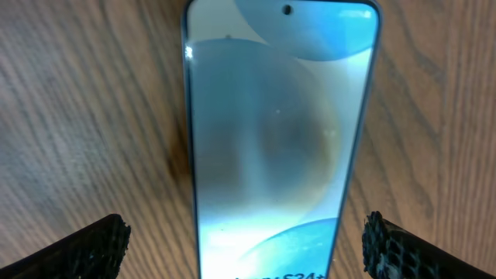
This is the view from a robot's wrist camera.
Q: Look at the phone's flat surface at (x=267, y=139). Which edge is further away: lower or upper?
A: Lower
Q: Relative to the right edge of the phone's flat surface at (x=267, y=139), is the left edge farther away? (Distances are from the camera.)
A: No
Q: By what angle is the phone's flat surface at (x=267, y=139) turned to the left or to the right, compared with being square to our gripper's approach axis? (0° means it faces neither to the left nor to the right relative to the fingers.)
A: 5 deg right
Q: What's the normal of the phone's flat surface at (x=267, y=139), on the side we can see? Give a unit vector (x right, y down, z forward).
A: [0.08, 0.37, -0.93]
